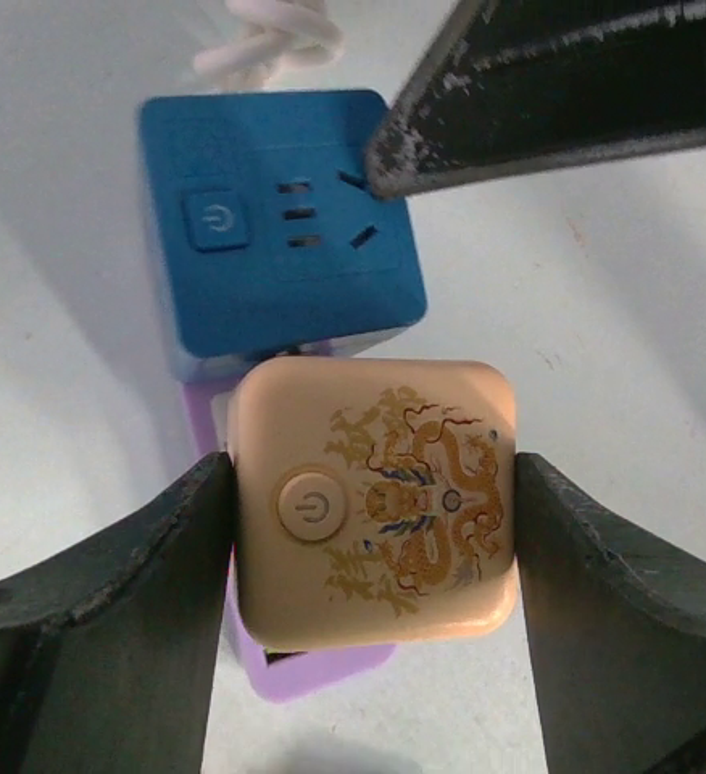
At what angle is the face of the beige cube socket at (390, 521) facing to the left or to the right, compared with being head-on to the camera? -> 12 degrees right
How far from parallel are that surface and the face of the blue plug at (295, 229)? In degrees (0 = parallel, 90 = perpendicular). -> 3 degrees
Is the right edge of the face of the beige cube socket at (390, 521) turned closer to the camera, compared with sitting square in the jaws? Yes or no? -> no
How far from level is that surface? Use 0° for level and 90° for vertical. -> 5 degrees
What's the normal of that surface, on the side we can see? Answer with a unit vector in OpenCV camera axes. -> [0.16, -0.05, -0.99]
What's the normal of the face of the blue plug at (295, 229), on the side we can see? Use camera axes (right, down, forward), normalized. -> [0.21, -0.07, -0.98]
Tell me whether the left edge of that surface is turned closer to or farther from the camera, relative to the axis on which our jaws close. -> closer
